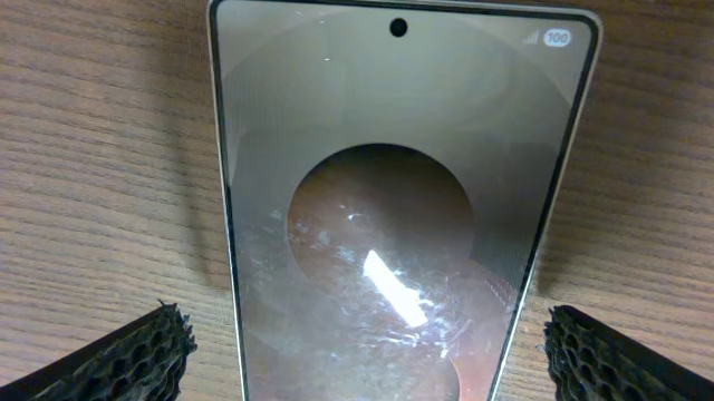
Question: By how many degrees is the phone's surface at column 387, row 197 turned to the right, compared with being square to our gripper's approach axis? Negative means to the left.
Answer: -4

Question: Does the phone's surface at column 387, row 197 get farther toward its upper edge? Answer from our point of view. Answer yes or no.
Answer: No

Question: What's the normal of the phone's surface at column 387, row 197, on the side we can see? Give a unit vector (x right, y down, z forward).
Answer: [-0.08, 0.41, -0.91]

